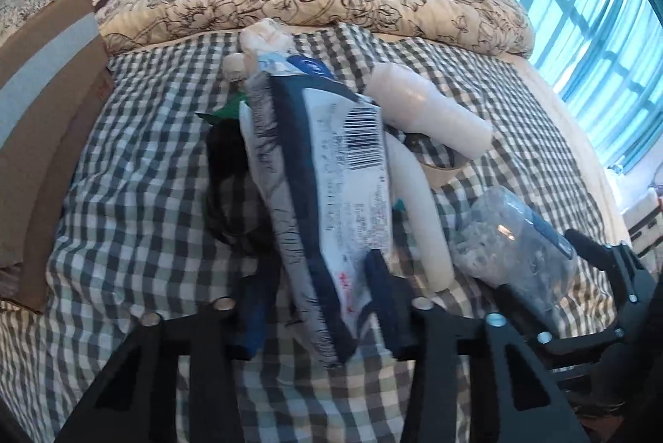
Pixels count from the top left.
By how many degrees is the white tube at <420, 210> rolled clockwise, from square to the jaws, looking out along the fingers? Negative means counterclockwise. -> -22
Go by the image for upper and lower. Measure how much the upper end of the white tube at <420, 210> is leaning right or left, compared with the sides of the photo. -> left by 20 deg
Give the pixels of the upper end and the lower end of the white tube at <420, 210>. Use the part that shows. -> <388, 132> and <445, 289>
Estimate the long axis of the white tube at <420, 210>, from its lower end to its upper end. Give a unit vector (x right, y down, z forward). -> (-0.35, -0.94, -0.01)
